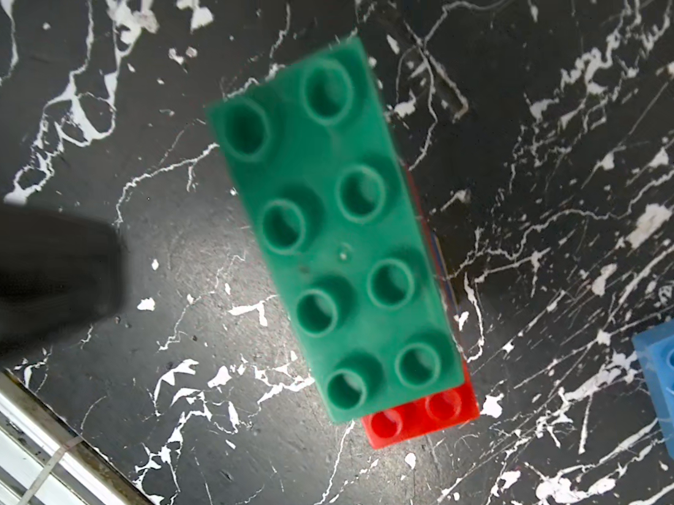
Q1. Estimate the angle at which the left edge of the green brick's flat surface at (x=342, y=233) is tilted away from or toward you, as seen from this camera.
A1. 15° away from me

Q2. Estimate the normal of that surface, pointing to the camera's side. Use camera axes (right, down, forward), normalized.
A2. [-0.27, 0.04, -0.96]

